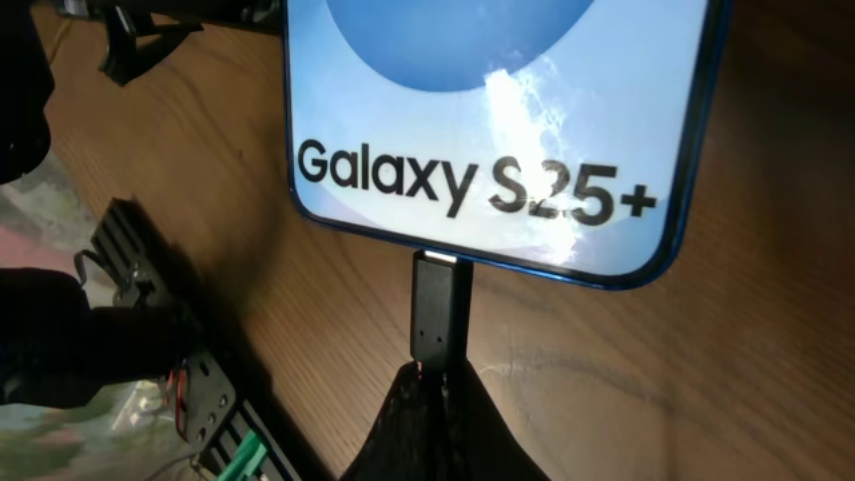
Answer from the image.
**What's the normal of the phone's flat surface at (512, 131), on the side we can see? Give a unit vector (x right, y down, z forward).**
(-0.42, 0.16, -0.89)

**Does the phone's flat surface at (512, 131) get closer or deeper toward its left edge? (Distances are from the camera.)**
deeper

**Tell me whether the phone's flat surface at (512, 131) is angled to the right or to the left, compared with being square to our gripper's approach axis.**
left

